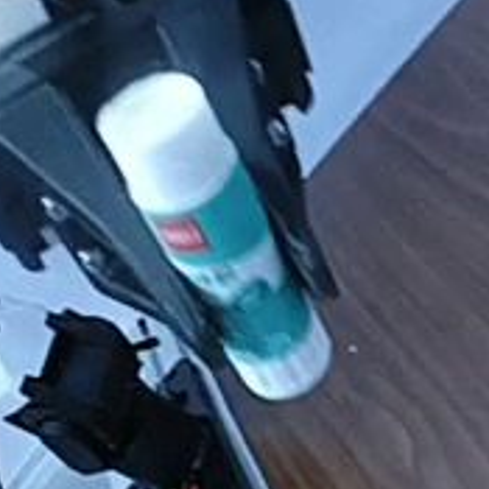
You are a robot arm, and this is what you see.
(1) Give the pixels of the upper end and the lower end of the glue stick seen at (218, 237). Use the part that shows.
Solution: (139, 80) and (303, 391)
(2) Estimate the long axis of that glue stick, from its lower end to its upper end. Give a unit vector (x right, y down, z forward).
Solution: (-0.37, -0.71, -0.59)
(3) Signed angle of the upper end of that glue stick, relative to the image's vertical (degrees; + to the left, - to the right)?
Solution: 28
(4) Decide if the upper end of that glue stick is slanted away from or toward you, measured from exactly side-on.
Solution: Toward.
